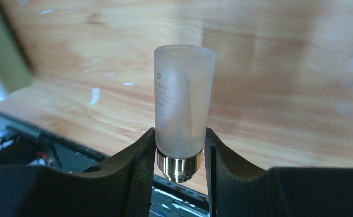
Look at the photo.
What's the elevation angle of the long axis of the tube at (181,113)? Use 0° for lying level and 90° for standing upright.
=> 8°
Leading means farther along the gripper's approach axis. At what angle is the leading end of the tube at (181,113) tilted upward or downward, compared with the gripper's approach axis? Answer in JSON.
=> {"direction": "up", "degrees": 65}
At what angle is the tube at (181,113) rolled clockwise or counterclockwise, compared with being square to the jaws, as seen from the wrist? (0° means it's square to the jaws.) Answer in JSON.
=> {"direction": "CW", "degrees": 3}
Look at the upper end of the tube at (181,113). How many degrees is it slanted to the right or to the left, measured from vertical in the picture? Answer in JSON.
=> {"direction": "right", "degrees": 2}
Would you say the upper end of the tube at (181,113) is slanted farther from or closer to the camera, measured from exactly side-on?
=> Closer
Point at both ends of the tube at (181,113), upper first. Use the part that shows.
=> (183,45) and (178,182)
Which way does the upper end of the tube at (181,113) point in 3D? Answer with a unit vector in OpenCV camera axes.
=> [0.02, -0.90, -0.43]
